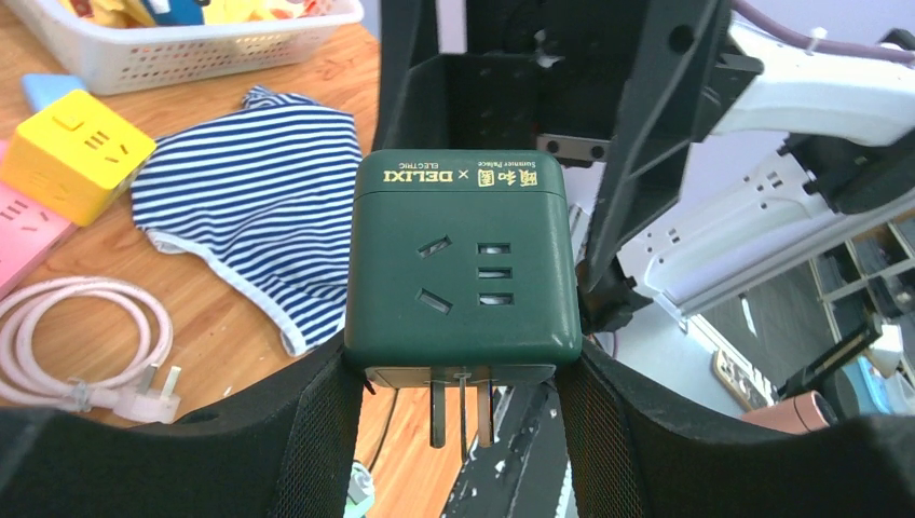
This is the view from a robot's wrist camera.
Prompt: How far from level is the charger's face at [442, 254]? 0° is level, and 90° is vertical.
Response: 38°

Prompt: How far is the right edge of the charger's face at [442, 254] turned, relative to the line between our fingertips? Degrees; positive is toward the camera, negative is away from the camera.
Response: -1

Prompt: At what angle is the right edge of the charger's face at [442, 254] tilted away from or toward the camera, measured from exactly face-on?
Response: toward the camera by 2°

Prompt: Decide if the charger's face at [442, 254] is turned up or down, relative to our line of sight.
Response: up

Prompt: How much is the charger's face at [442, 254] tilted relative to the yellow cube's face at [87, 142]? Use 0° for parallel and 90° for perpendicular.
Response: 51°

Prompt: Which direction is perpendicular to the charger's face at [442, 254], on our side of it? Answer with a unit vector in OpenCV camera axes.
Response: (0.00, -0.33, -0.94)

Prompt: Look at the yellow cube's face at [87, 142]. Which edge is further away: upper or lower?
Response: the upper edge

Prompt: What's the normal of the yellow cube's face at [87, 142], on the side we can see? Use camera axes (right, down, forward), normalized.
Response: (0.75, -0.38, -0.54)

